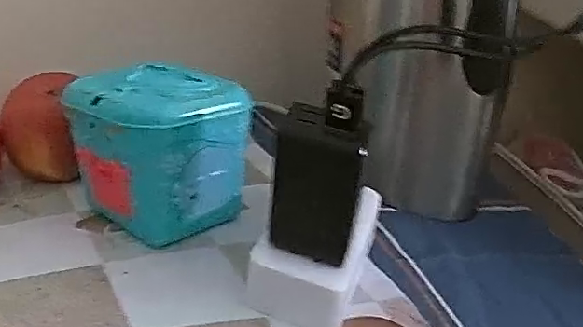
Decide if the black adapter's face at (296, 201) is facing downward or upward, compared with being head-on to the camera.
Downward
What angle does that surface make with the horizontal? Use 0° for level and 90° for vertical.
89°
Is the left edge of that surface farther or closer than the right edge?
Farther
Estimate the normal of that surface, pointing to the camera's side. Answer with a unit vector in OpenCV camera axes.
(-0.20, 0.42, -0.89)
